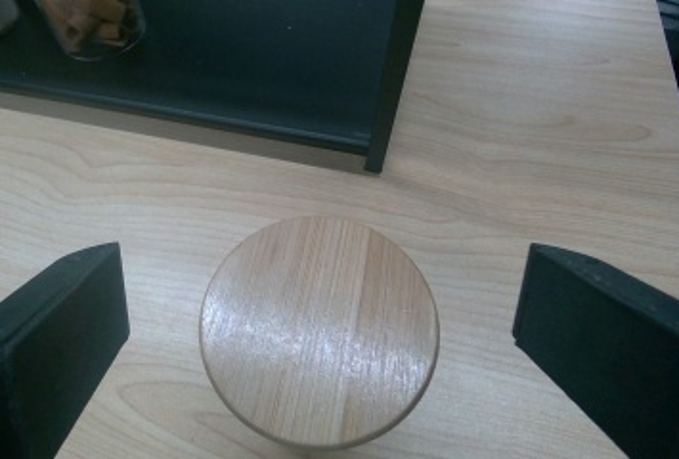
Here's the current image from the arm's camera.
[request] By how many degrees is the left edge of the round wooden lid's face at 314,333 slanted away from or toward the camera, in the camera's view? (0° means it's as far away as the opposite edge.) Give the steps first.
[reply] Normal (right, down, forward): x=0.06, y=-0.49, z=-0.87
Result: 1° toward
